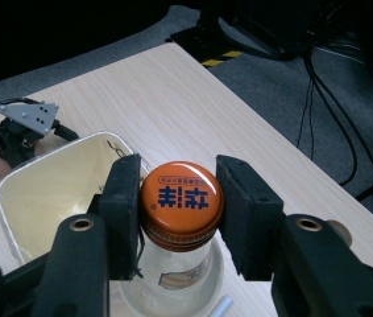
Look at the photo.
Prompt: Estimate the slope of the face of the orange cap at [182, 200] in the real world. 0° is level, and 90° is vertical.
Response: 4°.

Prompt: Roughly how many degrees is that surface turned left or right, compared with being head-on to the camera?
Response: Right by 7°.

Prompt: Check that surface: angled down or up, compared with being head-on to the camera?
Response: Up.

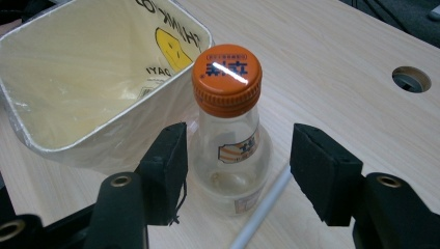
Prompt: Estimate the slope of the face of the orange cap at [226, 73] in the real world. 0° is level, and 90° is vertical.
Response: 3°.

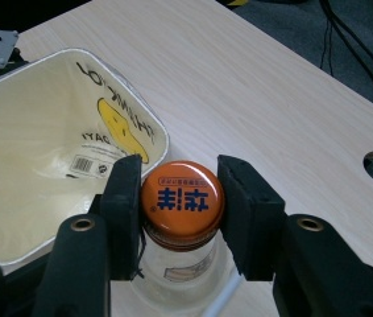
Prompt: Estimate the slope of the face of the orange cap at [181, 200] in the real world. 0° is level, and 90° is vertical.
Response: 2°.

